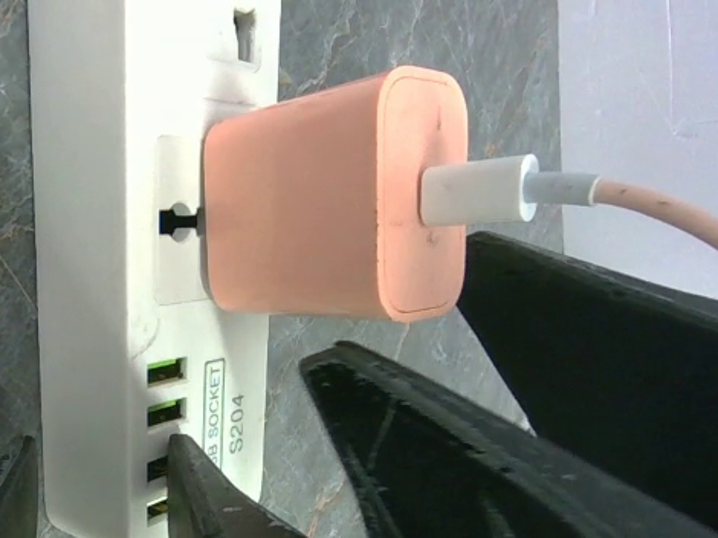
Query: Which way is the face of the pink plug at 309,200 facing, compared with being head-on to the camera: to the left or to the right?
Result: to the left
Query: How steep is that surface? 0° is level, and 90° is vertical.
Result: 90 degrees
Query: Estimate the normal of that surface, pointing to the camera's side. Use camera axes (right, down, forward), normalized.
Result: (-0.47, -0.02, -0.88)
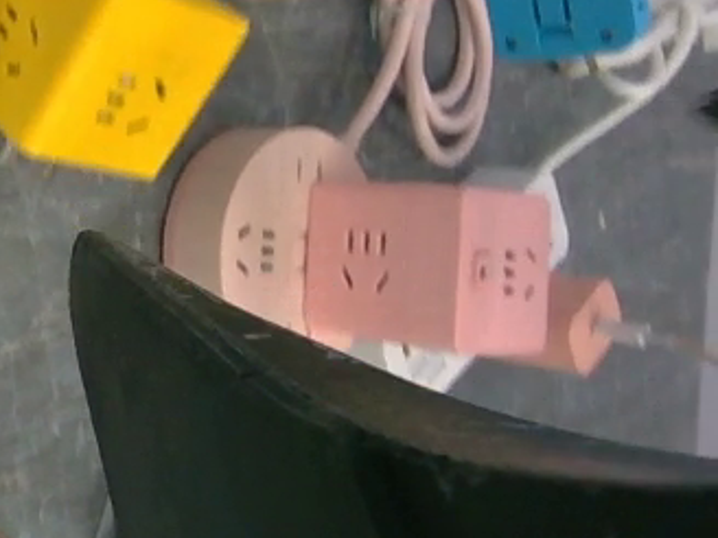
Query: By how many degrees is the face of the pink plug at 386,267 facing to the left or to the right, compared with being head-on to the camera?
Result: to the left by 26 degrees
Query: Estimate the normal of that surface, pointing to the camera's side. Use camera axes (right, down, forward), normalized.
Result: (-0.46, -0.03, -0.89)
